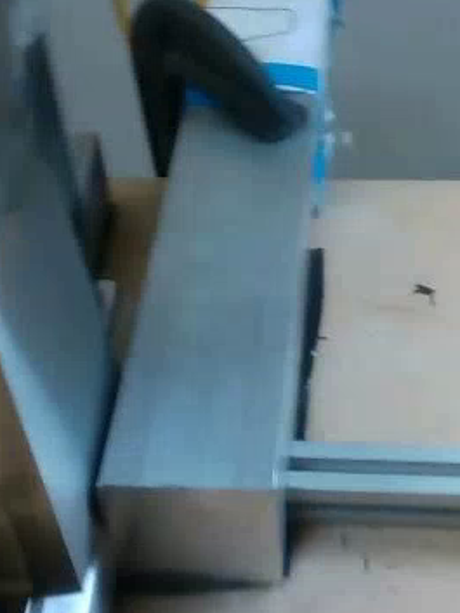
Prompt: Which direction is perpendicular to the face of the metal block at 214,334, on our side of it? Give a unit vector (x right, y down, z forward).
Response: (-0.06, -0.72, -0.69)

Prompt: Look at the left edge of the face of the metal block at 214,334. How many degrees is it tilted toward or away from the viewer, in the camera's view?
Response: away from the viewer by 5 deg

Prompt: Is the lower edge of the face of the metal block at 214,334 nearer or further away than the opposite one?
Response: nearer

